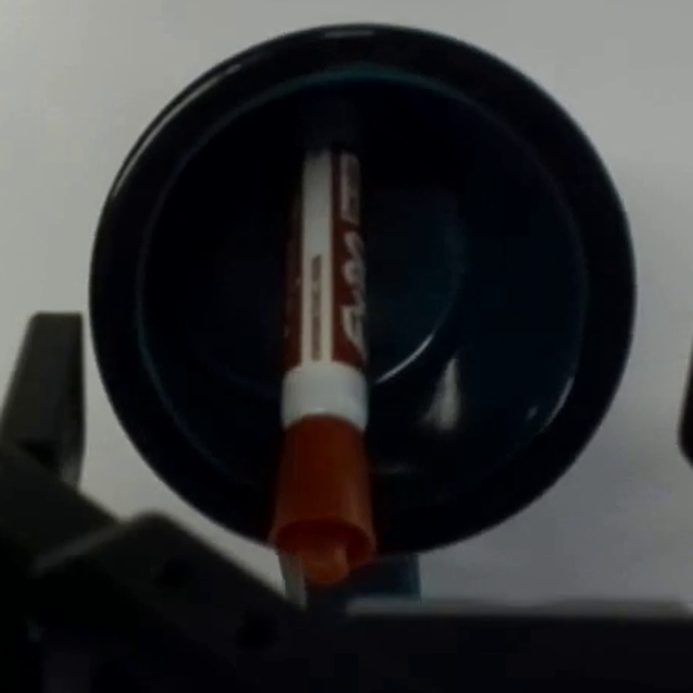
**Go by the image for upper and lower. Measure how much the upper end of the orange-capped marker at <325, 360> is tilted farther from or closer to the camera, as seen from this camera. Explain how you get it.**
Ends: upper <328, 146>; lower <322, 584>
Axis, lower to upper (right, down, forward): x=0.00, y=-0.80, z=0.59
Result: 37° farther

